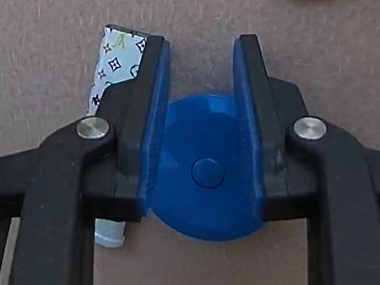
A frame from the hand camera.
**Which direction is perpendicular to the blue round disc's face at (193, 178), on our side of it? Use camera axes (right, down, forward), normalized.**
x=-0.27, y=0.23, z=-0.94

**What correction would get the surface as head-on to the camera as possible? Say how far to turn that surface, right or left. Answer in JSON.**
{"turn": "right", "degrees": 16}

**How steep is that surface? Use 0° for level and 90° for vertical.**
3°

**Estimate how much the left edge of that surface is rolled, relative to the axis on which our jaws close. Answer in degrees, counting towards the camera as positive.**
-14

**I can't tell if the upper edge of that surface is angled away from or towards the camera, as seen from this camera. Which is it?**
Towards

